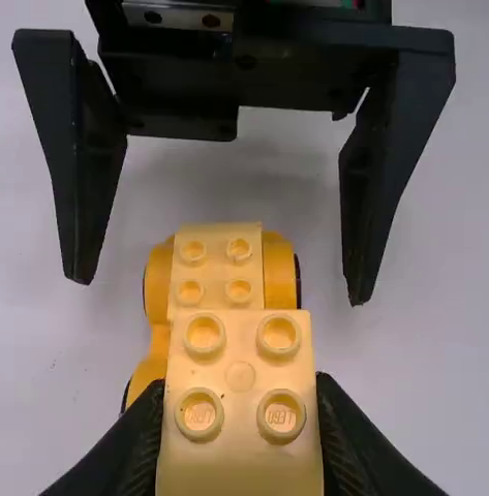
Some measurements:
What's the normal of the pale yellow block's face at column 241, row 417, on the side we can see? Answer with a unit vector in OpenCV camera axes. x=-0.02, y=-0.50, z=-0.87
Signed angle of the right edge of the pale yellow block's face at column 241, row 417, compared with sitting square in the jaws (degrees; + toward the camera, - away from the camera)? 1
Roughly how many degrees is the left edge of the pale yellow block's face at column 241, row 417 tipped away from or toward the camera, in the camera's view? Away from the camera by 1 degree
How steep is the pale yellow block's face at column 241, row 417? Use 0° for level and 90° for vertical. 4 degrees
